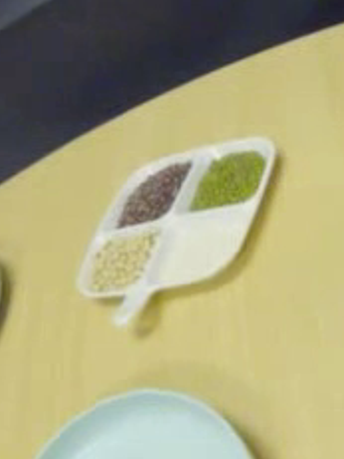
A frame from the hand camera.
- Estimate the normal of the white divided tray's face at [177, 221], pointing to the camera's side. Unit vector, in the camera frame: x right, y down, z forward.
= (-0.51, -0.64, -0.57)
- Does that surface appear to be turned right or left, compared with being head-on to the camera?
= left
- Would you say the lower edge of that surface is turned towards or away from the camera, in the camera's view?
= towards the camera
